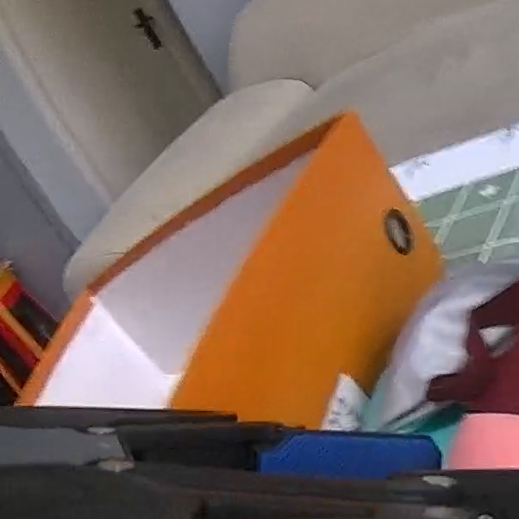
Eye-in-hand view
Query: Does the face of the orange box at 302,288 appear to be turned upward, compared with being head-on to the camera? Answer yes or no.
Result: yes
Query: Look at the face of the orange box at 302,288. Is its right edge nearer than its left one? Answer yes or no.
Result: no
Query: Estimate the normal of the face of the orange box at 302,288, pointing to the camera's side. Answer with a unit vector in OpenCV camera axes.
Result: [0.68, -0.33, -0.65]
